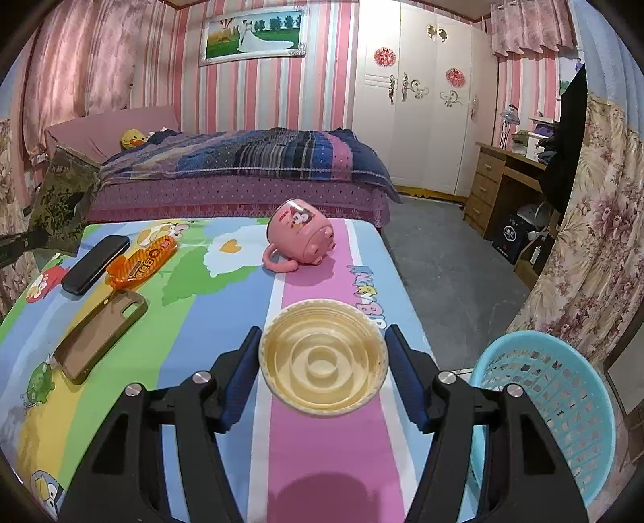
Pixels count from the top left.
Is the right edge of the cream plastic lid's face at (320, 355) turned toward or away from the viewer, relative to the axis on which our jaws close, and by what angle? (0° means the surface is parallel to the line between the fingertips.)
Away by 11°.
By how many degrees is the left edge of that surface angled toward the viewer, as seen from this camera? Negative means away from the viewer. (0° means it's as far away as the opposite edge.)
11
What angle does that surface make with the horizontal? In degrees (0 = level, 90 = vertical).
35°.
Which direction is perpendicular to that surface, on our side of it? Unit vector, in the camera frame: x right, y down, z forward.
[0.20, -0.35, -0.92]
